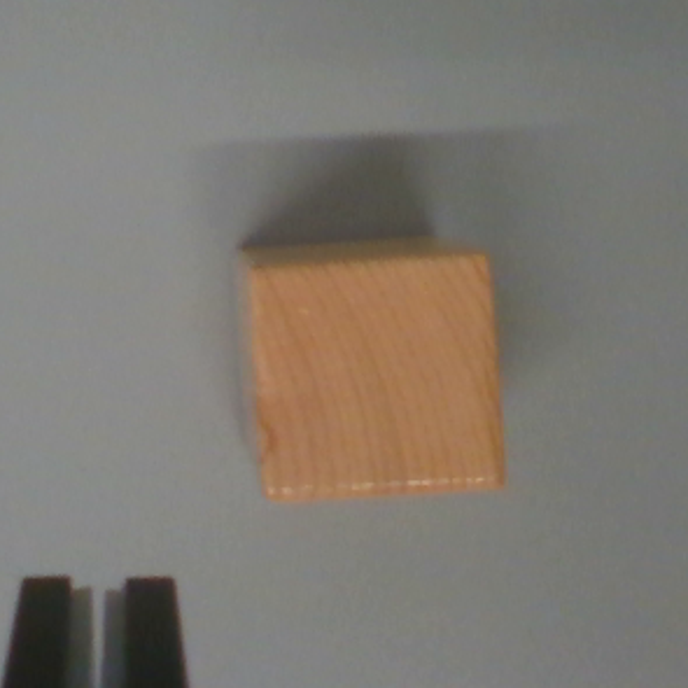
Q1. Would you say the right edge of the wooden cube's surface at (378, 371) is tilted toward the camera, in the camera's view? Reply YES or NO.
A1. NO

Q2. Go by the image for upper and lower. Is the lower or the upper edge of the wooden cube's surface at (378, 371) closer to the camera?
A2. upper

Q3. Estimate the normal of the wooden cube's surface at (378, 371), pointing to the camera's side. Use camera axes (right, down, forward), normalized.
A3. [0.15, 0.15, -0.98]

